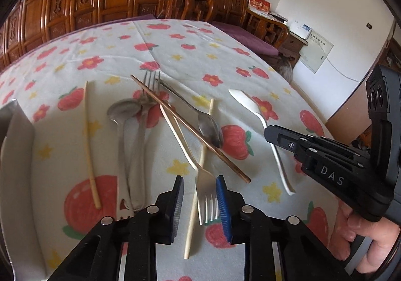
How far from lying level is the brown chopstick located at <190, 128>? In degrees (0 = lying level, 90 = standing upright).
1 degree.
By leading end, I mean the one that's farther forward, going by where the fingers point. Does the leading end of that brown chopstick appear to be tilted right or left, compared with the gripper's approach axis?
Left.
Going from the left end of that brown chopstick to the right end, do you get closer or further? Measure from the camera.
Closer.
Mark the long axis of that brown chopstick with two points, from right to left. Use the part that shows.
<250, 182> and <130, 75>
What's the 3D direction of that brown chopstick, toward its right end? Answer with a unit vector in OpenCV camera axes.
x=0.73, y=0.65, z=-0.21
